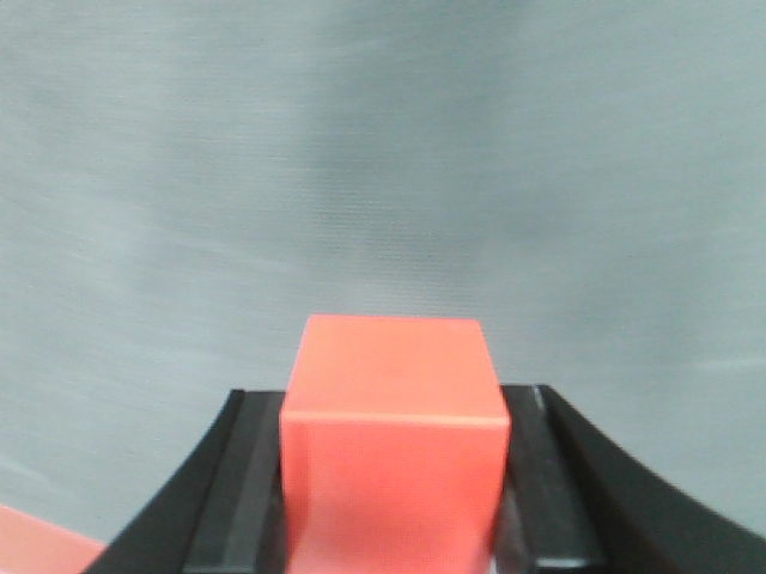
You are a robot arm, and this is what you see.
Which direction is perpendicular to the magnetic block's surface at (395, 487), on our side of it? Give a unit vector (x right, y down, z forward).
[0.00, 0.40, -0.92]

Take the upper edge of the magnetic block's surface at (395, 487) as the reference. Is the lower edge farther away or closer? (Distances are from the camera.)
Farther away.

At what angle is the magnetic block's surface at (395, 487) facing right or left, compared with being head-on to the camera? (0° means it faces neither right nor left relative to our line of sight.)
1 degree right.

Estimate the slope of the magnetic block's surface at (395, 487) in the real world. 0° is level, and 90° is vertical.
15 degrees.

